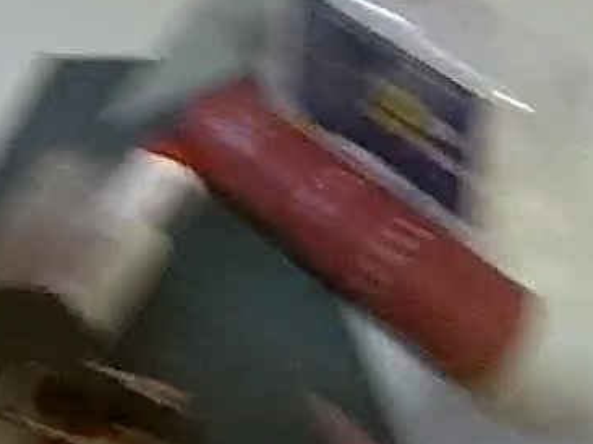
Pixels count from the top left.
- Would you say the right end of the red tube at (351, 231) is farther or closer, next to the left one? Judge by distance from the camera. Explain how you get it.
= Ends: right (515, 356); left (187, 104)
Axis, left to right (right, down, forward): (0.62, 0.50, -0.60)
Result: Closer.
